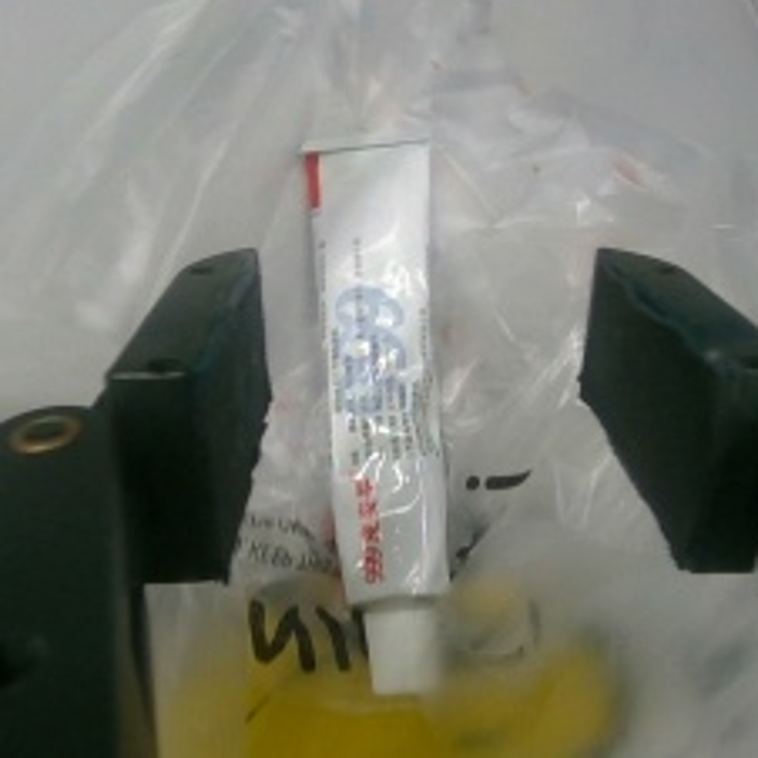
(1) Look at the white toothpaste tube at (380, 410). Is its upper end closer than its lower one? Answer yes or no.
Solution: no
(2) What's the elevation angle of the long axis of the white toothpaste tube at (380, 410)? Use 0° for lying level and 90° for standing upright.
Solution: 6 degrees
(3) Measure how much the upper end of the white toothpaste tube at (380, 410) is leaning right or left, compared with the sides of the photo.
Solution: 4 degrees left
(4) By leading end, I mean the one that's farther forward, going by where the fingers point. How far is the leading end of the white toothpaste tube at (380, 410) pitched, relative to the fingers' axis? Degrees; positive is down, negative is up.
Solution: -51
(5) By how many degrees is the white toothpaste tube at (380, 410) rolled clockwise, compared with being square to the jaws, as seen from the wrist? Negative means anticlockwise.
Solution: -5
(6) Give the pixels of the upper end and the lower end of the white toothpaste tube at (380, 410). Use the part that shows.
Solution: (364, 139) and (398, 694)
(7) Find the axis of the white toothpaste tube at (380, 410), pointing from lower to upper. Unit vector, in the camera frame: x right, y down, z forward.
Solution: [-0.06, -0.94, 0.33]
